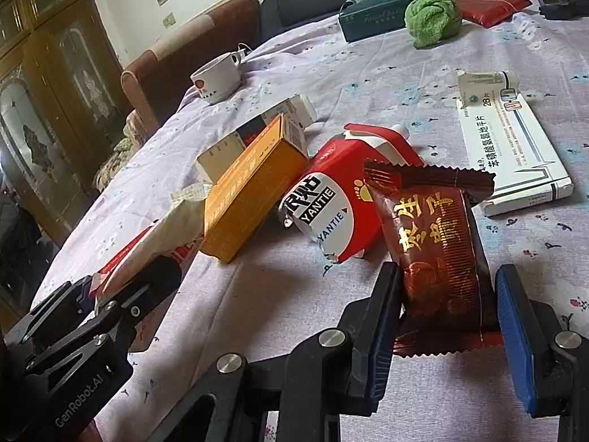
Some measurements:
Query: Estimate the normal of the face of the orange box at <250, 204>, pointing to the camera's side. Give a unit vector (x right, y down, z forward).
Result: x=0.05, y=0.55, z=-0.83
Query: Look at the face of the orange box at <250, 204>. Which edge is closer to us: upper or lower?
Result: upper
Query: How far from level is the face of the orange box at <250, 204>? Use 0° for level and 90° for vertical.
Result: 85°
